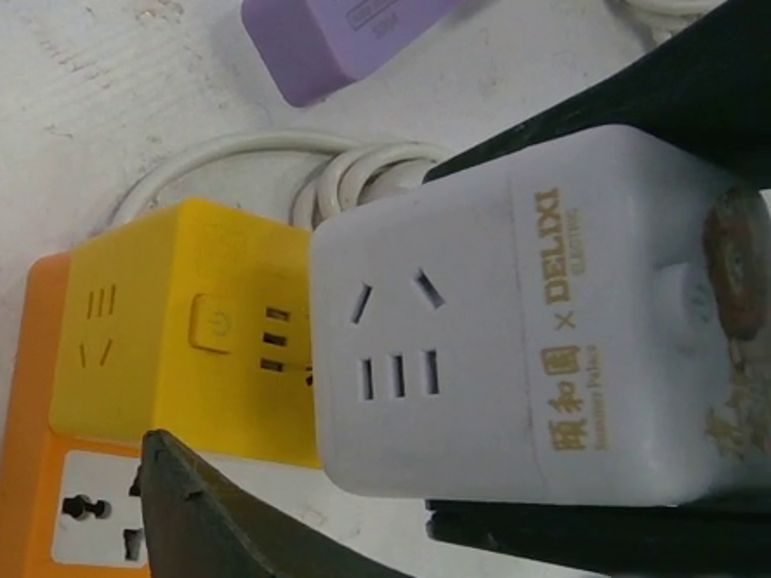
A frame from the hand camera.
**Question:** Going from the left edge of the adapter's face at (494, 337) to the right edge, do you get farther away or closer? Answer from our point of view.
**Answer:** closer

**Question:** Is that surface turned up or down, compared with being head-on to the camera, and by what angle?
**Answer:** 5 degrees up

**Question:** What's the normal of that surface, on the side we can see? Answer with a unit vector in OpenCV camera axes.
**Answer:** x=-0.58, y=-0.12, z=-0.80

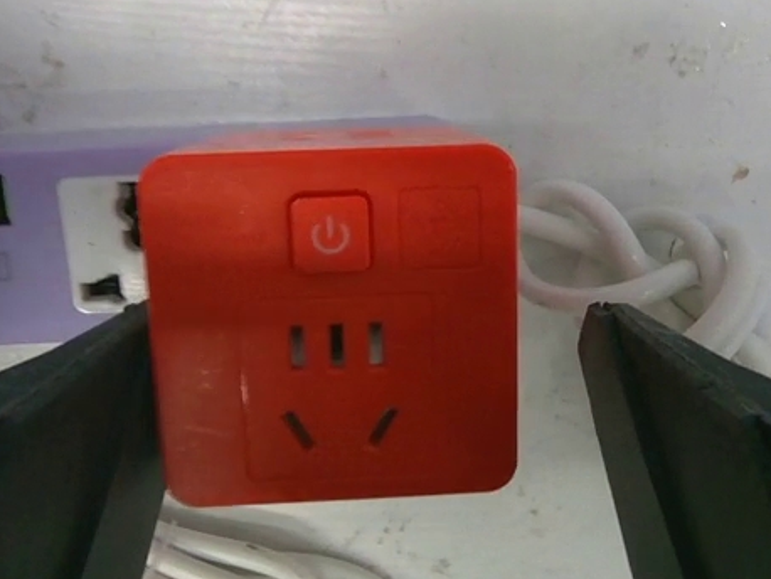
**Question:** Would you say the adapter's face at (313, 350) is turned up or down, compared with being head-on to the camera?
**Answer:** down

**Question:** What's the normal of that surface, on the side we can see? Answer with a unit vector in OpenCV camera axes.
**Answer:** x=0.03, y=0.25, z=-0.97

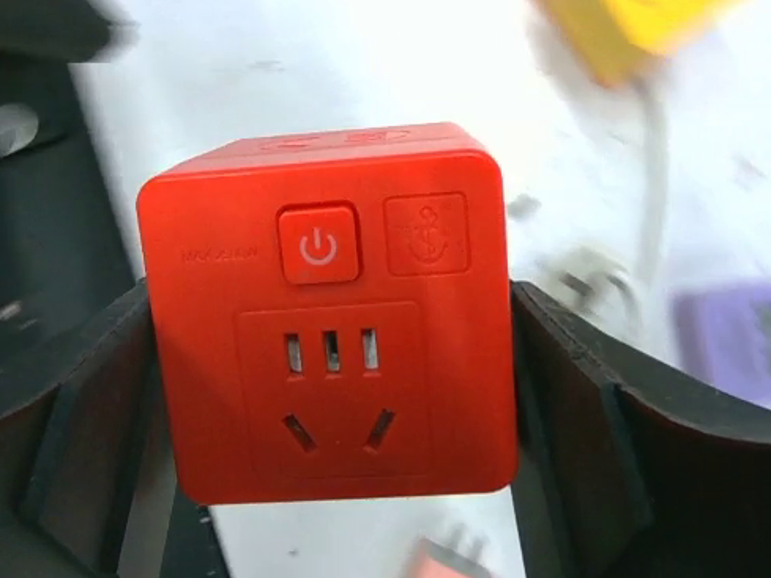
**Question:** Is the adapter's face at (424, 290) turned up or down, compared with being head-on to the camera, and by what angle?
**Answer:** 13 degrees down

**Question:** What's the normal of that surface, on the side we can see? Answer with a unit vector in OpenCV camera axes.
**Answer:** x=-0.03, y=0.22, z=-0.97

